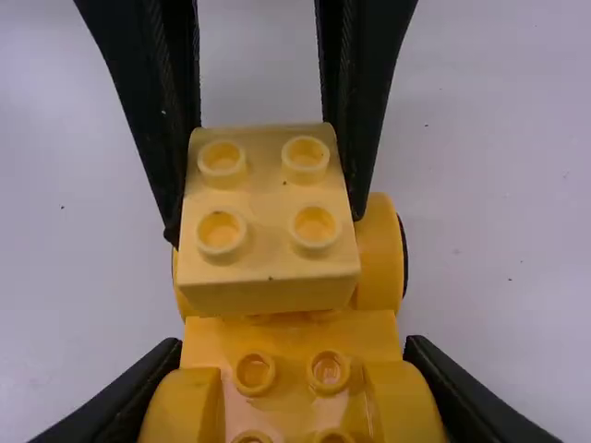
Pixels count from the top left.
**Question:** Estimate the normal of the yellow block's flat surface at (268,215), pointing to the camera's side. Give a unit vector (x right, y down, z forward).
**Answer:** (0.01, -0.48, -0.88)

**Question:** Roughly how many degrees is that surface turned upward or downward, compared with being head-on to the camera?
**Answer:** up by 30 degrees

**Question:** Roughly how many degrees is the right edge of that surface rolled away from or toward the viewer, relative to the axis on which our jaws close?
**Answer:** away by 2 degrees

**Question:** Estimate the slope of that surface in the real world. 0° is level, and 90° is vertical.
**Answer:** 5 degrees

